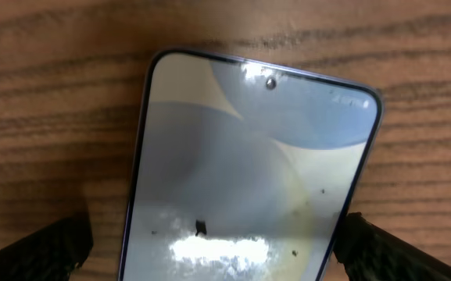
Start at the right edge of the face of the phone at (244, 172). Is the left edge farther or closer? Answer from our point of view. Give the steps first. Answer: Normal (right, down, forward): (0.10, 0.23, -0.97)
Result: Closer.
